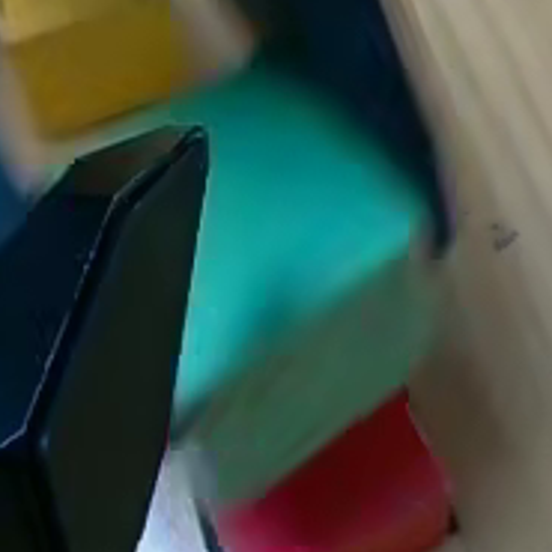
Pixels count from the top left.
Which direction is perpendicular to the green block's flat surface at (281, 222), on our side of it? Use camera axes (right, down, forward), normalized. (-0.04, -0.49, -0.87)
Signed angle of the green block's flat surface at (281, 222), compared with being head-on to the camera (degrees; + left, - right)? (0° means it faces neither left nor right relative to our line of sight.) 3
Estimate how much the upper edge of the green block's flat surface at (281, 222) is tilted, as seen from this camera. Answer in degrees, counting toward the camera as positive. -32
